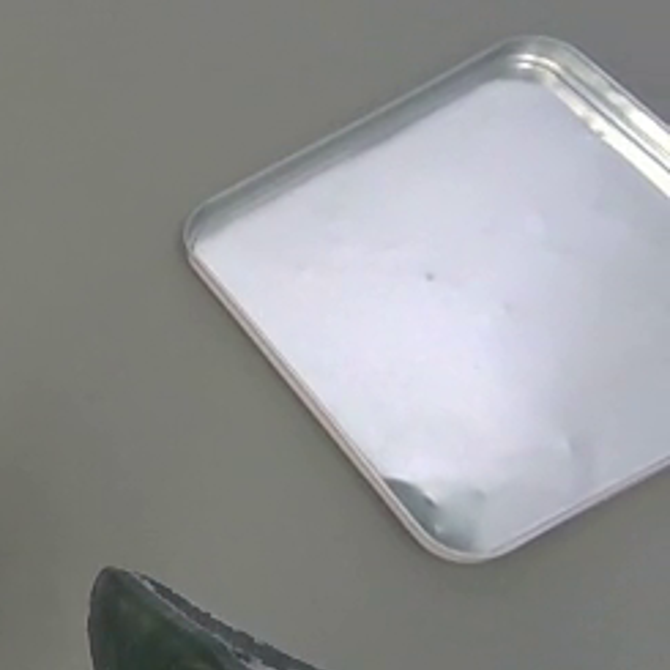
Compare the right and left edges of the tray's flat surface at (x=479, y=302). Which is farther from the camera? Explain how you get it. Normal (right, down, forward): x=0.19, y=-0.48, z=-0.86
Result: the right edge
